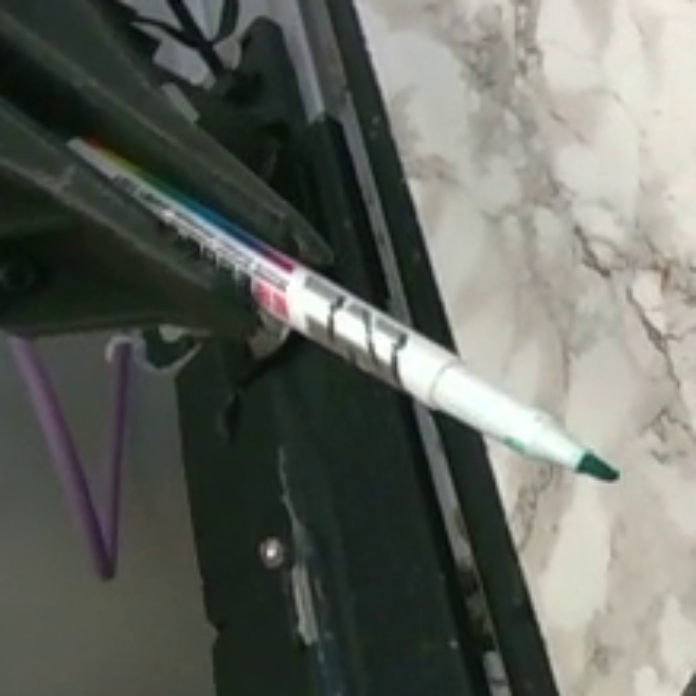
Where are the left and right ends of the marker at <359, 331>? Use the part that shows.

<66, 148> and <609, 486>

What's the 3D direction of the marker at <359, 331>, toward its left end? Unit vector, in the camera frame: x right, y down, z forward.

(-0.71, -0.47, 0.53)

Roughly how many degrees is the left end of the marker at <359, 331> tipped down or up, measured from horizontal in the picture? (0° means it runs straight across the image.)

up by 32°

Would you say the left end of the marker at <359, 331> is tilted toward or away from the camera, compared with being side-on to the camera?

away from the camera

